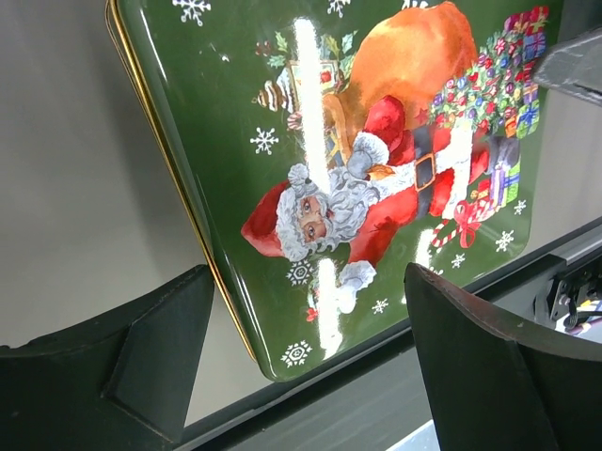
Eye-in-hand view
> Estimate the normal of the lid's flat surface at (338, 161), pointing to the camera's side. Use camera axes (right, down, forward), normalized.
(0.41, 0.36, -0.83)
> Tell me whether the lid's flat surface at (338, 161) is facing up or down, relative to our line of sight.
down
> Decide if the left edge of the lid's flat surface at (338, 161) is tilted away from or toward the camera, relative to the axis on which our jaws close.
toward the camera
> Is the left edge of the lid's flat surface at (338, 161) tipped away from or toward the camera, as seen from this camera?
toward the camera
